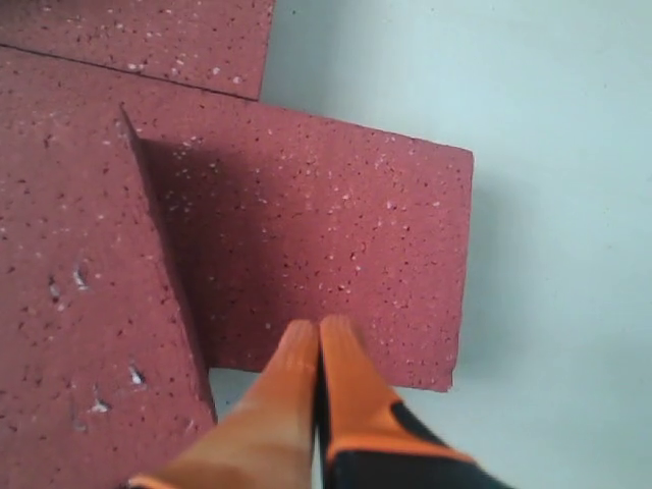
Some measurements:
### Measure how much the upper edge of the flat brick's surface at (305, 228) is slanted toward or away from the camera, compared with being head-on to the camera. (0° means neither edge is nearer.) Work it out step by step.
Normal (right, down, forward): (0.23, -0.08, -0.97)
Result: 6 degrees away.

